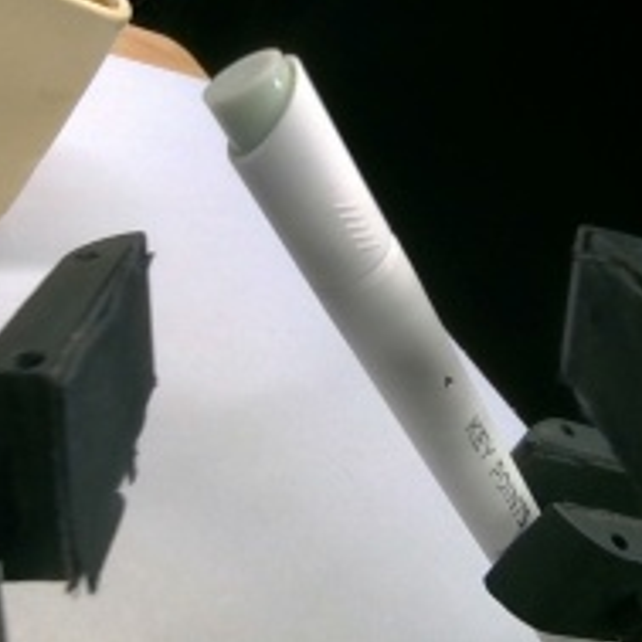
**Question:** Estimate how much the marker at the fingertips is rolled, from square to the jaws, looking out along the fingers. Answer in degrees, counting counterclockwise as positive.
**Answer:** 29

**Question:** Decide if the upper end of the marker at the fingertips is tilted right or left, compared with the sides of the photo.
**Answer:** left

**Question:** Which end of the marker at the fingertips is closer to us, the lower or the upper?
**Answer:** the upper end

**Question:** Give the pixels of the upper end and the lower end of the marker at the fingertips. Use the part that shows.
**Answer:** (232, 63) and (520, 544)

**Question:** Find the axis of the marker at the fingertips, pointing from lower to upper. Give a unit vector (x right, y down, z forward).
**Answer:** [-0.45, -0.68, -0.58]

